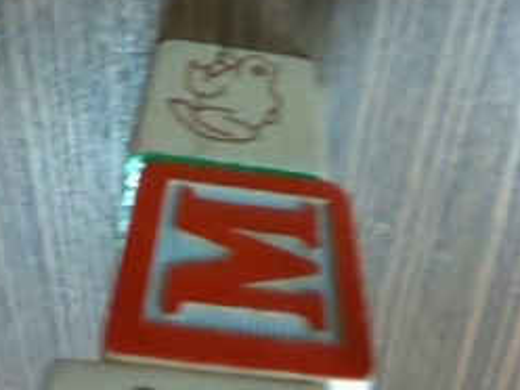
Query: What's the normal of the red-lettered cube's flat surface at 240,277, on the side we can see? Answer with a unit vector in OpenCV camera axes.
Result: [0.07, -0.69, -0.72]
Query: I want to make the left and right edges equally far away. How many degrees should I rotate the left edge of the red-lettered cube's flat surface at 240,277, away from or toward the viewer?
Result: Turn it away from the viewer by 4°.
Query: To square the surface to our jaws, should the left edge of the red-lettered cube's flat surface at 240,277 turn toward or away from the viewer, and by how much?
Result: Turn it away from the viewer by 3°.
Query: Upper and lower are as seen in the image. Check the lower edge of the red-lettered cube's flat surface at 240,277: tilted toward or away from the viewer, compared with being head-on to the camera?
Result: Toward.
